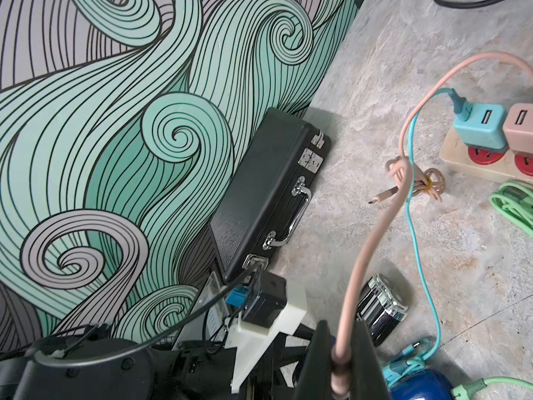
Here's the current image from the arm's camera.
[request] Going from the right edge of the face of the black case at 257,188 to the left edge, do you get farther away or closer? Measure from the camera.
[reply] farther away
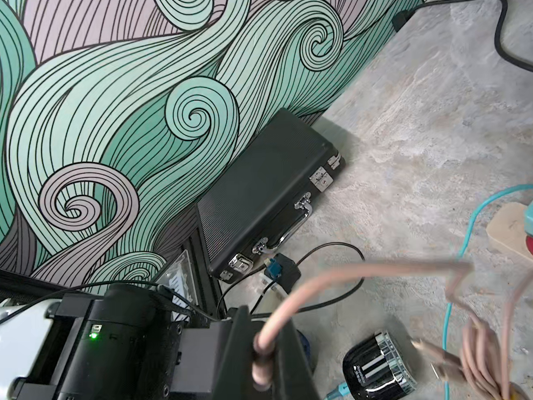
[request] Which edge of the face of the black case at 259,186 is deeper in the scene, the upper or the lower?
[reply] the upper edge
